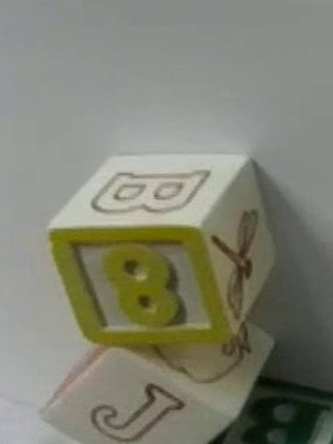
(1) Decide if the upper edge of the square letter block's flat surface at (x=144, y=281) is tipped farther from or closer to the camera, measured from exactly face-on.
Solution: Closer.
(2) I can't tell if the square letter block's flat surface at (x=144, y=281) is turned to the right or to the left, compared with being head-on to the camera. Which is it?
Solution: Left.
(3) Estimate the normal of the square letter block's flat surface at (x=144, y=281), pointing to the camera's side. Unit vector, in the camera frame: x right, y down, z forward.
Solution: (-0.35, 0.53, -0.77)
